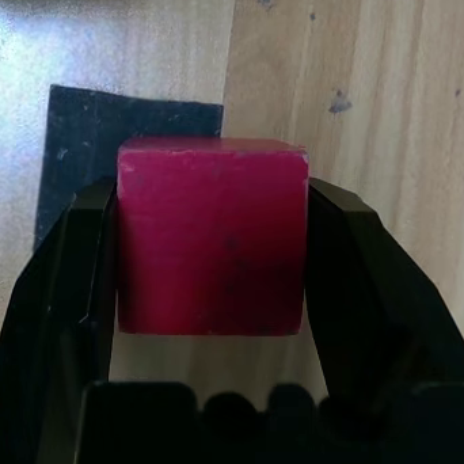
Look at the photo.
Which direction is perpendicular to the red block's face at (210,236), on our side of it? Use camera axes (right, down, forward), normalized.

x=0.11, y=0.25, z=-0.96

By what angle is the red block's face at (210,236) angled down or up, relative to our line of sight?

Down by 15 deg

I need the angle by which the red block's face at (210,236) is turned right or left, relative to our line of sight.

Right by 4 deg

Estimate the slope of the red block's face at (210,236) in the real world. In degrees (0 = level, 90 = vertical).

9 deg

